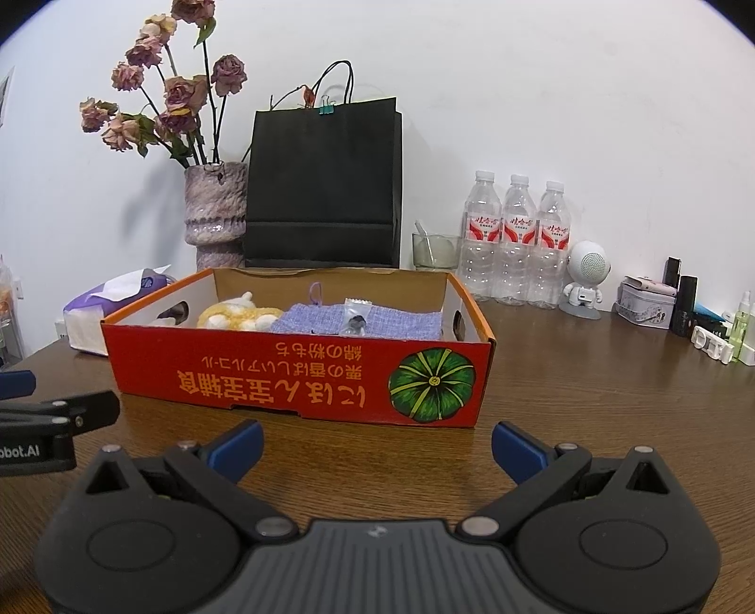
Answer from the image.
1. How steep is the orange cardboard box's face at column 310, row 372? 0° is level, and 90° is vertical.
87 degrees
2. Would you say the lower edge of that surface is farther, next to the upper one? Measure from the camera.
Yes
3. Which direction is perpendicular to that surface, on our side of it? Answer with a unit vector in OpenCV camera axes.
x=-0.06, y=0.34, z=-0.94
